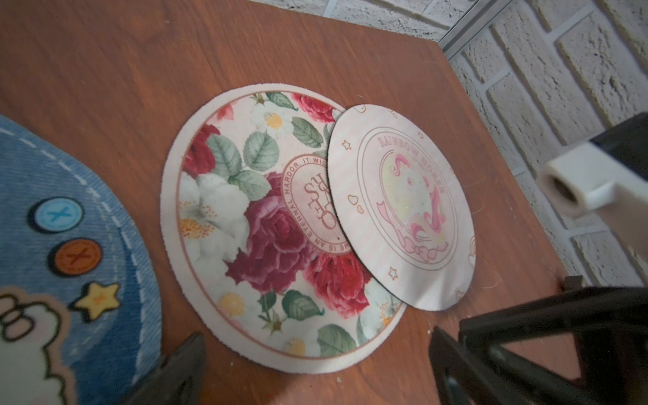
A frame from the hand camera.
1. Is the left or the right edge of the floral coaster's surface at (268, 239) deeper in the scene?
right
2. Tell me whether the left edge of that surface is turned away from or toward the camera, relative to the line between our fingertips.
toward
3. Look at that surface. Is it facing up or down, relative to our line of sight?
up
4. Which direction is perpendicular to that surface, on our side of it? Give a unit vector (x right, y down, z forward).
x=0.50, y=-0.36, z=-0.79
